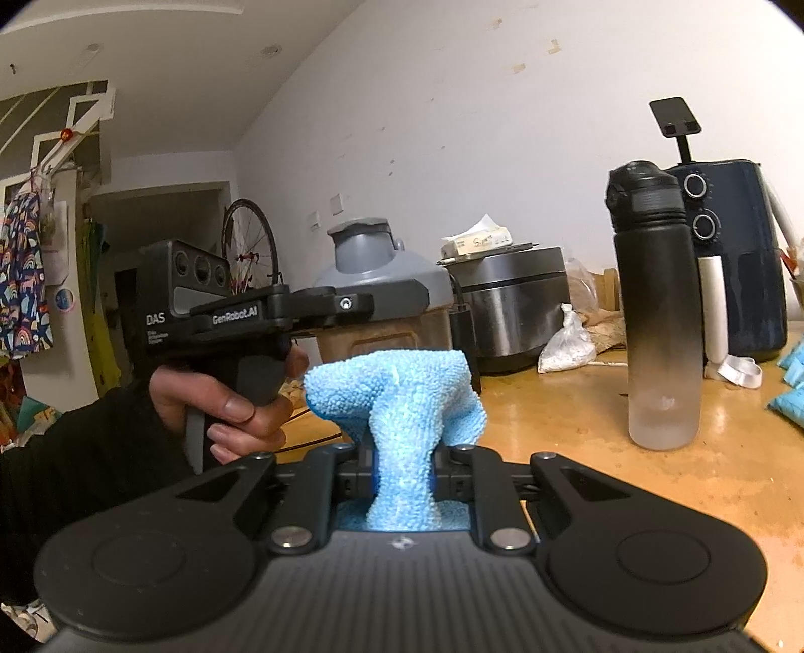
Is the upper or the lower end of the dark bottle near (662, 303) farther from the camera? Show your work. Ends: upper (638, 160); lower (661, 449)
Axis, lower to upper (right, down, forward): [-0.17, -0.98, -0.11]
Result: the lower end
